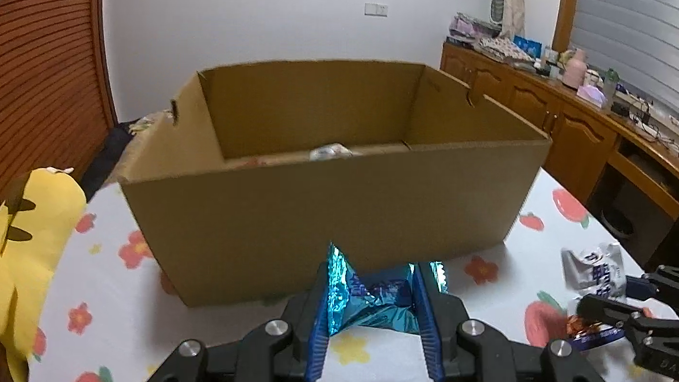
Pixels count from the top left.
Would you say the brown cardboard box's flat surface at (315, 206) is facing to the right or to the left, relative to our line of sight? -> right
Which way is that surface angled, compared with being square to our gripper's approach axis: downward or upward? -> down
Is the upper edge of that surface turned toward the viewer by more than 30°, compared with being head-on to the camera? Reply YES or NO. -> YES
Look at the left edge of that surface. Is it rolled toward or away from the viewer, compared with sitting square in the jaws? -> toward
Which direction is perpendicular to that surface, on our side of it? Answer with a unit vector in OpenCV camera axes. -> [0.25, 0.63, -0.74]
